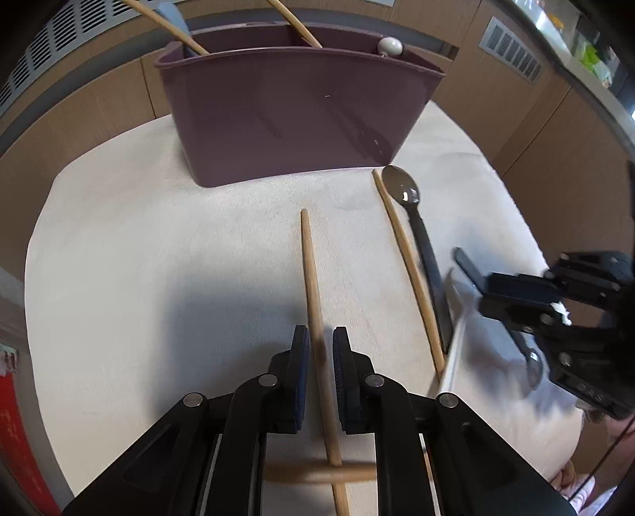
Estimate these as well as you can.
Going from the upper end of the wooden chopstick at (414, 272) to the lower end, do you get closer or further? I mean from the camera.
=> closer
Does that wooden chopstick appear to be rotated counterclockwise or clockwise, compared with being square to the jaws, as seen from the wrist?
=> counterclockwise
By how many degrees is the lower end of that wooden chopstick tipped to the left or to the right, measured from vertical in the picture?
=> 19 degrees to the right
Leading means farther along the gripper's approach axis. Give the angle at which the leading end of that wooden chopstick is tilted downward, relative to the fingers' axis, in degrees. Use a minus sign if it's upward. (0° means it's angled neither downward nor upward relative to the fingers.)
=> -53
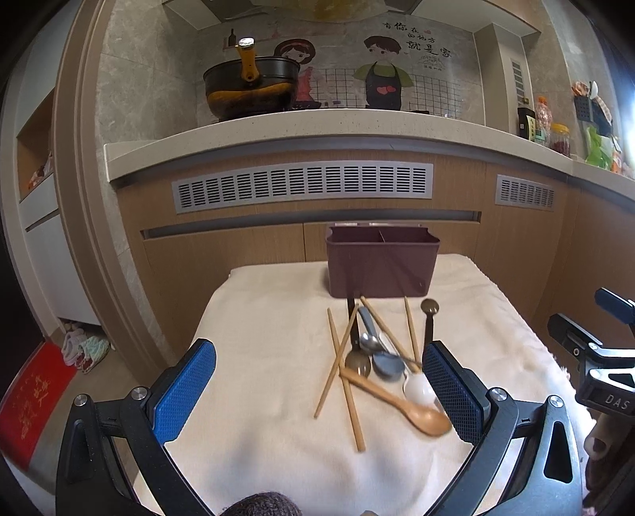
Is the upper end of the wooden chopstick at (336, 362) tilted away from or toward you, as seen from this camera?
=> away from me
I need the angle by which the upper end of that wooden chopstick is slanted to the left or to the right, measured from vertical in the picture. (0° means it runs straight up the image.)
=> 20 degrees to the right
